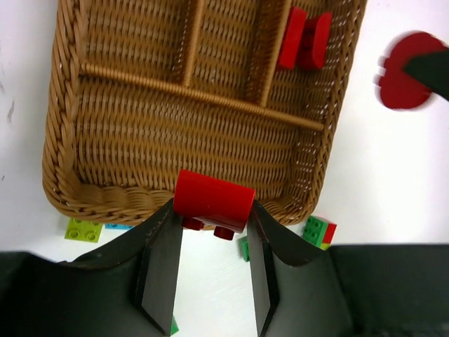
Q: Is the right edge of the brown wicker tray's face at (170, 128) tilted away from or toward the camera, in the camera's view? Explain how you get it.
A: Normal (right, down, forward): x=0.41, y=0.21, z=-0.89
Result: Away from the camera.
